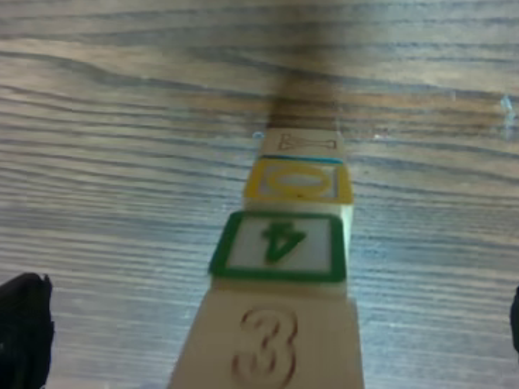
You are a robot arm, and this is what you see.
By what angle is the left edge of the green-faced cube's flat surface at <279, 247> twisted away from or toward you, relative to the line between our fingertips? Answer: Away from me by 1°.
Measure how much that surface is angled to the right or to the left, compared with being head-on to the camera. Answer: To the left by 2°.
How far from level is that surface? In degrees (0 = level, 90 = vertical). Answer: 87°.
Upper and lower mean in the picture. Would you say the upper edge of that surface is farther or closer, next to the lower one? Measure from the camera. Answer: Farther.
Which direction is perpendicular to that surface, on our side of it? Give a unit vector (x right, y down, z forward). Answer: x=-0.04, y=-0.88, z=-0.47
